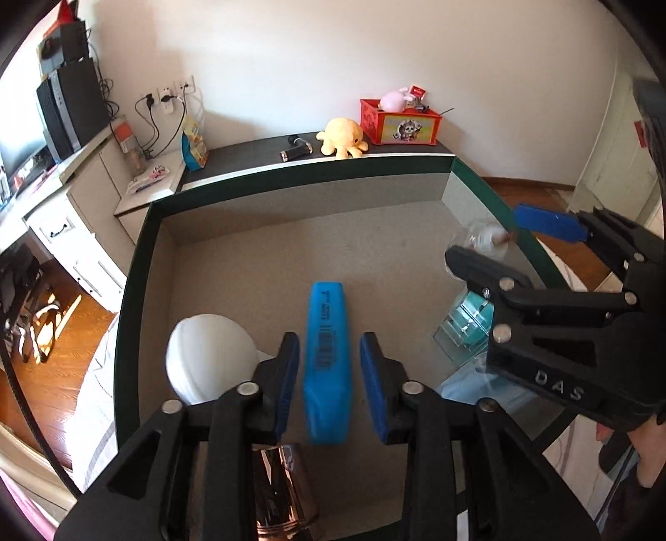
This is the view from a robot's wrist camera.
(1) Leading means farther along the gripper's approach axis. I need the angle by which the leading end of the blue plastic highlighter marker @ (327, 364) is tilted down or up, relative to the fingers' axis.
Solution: 33 degrees up
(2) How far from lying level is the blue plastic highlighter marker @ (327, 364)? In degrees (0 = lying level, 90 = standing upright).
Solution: 4 degrees
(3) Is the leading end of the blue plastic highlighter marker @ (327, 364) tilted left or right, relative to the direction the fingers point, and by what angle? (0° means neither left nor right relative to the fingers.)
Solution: 0 degrees
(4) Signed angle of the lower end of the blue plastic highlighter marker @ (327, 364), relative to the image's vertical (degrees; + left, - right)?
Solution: 0
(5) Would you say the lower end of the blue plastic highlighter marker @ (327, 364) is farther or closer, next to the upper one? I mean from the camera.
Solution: Closer
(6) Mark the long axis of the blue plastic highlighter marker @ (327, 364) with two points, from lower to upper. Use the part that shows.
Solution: (327, 445) and (326, 281)
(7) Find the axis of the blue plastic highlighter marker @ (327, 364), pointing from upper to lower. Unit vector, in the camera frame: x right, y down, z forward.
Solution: [0.02, 0.74, -0.67]
